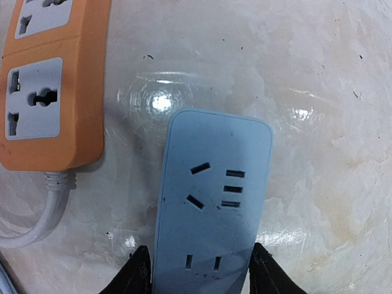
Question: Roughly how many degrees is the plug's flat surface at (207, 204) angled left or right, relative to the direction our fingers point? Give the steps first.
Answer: Normal (right, down, forward): [0.08, 0.01, -1.00]
Fingers: [0.00, -0.44, 0.90]
Result: 5° right.

